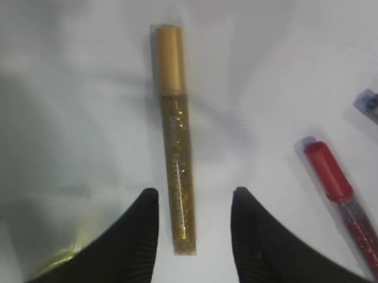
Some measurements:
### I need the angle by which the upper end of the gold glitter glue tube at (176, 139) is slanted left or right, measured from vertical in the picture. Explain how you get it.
Ends: upper (168, 26); lower (184, 255)
Result: Left by 4°

